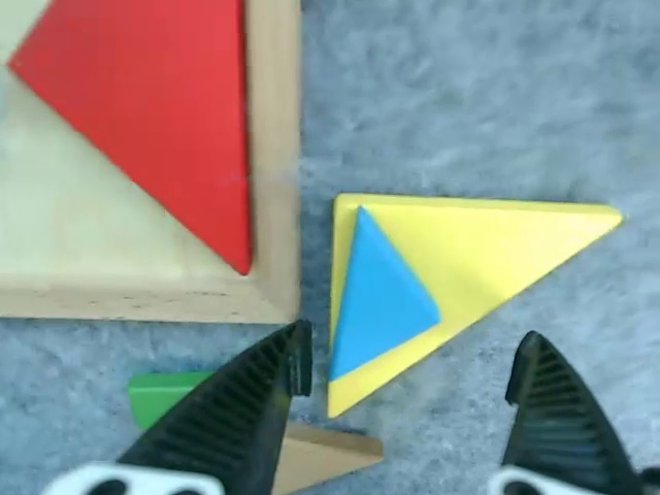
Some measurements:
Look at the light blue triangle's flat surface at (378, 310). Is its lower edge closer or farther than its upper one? farther
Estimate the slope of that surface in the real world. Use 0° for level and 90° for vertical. 1 degree
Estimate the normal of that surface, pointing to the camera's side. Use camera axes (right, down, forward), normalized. x=-0.07, y=0.41, z=-0.91
